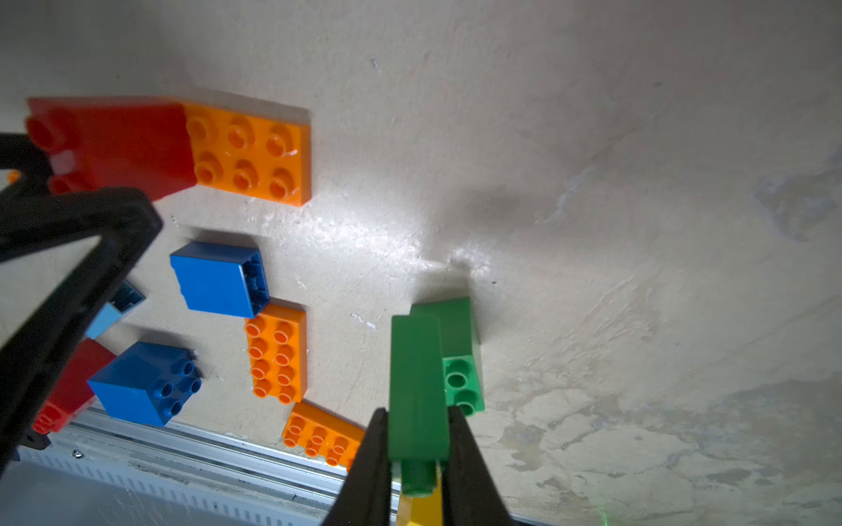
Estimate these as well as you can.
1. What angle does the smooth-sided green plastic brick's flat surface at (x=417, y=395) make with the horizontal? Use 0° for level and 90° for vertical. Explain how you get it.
Normal (right, down, forward): [0.03, -0.60, -0.80]
Up: [-0.12, 0.46, -0.88]
Result: 65 deg
